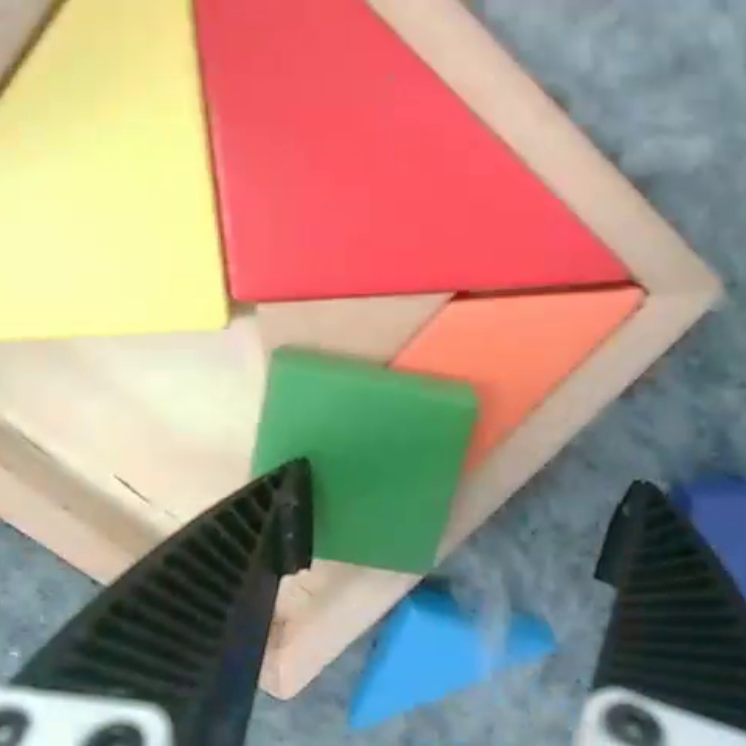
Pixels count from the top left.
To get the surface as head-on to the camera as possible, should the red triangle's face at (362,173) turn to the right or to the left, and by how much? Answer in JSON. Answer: {"turn": "left", "degrees": 2}
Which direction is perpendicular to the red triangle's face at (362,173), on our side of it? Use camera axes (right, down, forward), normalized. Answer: x=0.05, y=0.35, z=-0.94
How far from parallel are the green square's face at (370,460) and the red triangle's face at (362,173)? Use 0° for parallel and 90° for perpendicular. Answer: 2°
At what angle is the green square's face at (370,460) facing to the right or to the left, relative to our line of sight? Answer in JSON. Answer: {"direction": "none", "degrees": 0}
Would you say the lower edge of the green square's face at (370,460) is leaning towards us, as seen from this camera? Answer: No
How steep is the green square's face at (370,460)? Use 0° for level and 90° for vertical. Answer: 3°
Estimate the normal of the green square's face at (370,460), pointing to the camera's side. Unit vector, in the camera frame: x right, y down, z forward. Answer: x=0.01, y=0.33, z=-0.94
